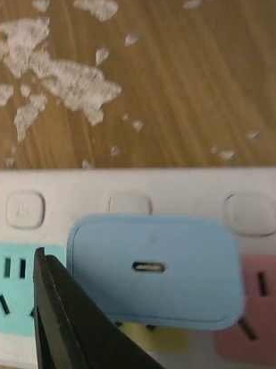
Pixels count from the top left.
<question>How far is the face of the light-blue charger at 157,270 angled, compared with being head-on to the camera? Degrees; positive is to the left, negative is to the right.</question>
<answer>-7</answer>
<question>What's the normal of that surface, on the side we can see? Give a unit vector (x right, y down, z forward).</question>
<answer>x=0.08, y=-0.26, z=-0.96</answer>
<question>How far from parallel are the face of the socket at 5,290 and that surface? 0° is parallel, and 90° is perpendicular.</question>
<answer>1 deg</answer>
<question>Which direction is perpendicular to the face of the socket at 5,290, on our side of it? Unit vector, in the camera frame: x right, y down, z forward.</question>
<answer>x=0.07, y=-0.27, z=-0.96</answer>
